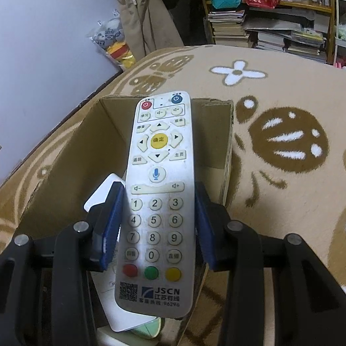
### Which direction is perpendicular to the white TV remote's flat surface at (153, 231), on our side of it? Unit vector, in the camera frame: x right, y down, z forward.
x=-0.23, y=-0.35, z=-0.91

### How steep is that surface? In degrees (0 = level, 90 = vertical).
11 deg

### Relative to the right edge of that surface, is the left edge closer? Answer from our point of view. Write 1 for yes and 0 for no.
0

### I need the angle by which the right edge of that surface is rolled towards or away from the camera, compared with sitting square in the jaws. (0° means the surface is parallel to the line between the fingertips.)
17 deg towards the camera

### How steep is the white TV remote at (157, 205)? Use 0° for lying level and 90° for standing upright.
10 deg

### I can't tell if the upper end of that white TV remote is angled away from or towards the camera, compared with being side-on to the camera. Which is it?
away from the camera

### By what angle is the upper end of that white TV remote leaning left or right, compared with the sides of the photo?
3 deg right

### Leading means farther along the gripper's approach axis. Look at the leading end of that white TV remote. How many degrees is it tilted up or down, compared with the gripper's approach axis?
43 deg up

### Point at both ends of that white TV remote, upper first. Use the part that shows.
(162, 90) and (152, 317)

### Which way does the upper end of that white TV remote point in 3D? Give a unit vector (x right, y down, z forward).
x=0.01, y=-0.93, z=0.37

